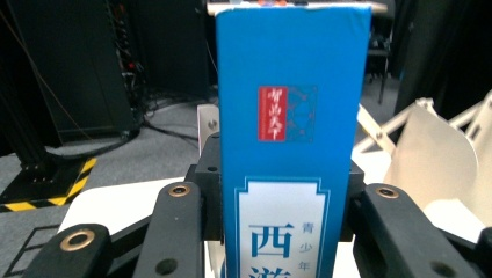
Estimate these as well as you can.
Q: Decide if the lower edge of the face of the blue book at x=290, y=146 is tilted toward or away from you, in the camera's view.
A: away
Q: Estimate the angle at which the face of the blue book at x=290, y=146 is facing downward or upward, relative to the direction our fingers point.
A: down by 1°
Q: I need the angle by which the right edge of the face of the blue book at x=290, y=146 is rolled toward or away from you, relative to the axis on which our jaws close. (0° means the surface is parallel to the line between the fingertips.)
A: toward by 3°
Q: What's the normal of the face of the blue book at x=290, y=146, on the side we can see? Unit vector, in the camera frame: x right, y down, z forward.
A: [-0.04, 0.32, -0.95]
